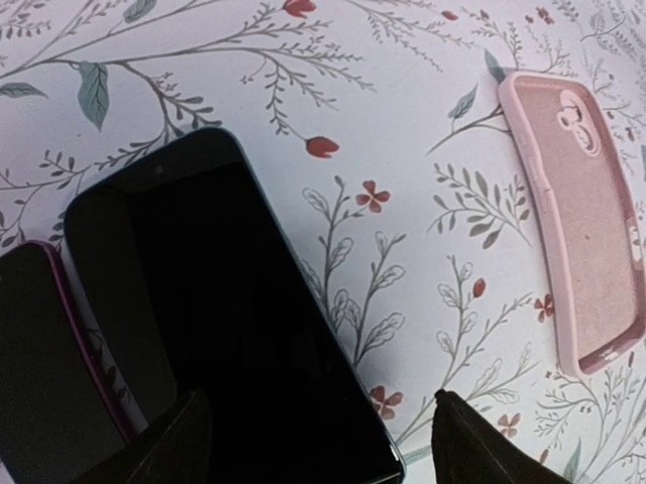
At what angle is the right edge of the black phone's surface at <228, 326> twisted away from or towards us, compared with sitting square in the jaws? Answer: Away from us by 7 deg.
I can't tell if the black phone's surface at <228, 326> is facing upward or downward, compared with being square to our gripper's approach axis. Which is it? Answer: Upward.
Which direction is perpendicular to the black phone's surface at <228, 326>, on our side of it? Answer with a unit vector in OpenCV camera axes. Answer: (0.13, -0.14, -0.98)
